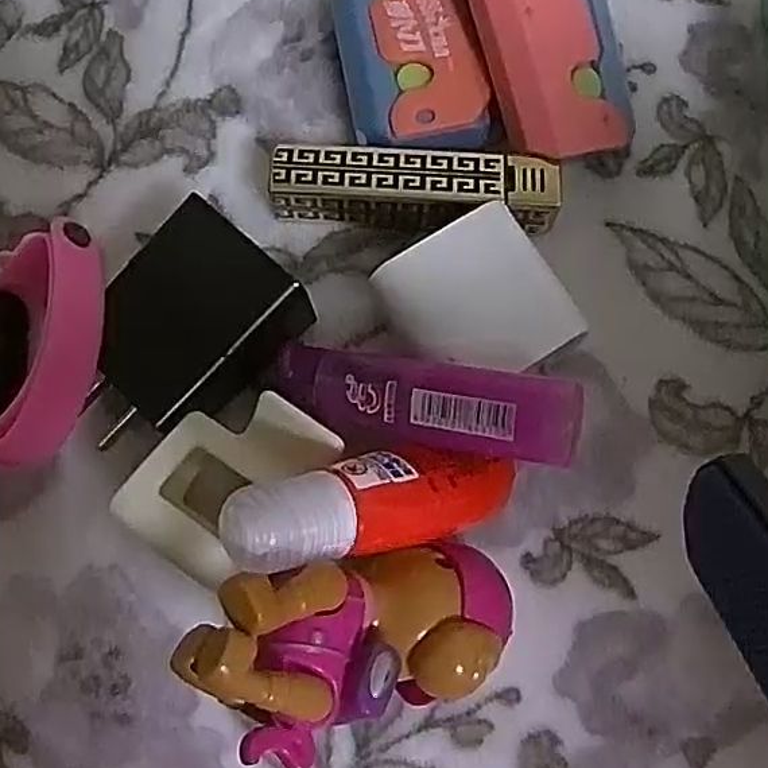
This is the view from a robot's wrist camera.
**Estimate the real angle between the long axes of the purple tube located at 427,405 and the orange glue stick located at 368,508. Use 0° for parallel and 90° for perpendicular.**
68°

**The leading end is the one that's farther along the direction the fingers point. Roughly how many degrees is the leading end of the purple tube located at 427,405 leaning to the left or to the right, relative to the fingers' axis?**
54° to the left

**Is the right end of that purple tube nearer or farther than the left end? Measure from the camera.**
nearer

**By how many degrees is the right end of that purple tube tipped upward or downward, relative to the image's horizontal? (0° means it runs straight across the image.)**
9° downward

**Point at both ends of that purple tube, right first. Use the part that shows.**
580,429 and 273,378

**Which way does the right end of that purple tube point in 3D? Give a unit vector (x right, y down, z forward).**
x=0.84, y=0.14, z=-0.52

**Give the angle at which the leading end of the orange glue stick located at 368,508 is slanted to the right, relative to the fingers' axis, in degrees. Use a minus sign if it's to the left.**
60

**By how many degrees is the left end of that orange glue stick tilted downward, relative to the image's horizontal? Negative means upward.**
10

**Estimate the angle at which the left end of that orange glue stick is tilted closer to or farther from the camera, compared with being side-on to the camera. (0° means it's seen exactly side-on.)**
34° closer to the camera

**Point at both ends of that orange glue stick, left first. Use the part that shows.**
218,531 and 517,477

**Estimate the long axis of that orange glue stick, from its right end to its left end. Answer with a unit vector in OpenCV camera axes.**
x=-0.81, y=0.07, z=-0.58

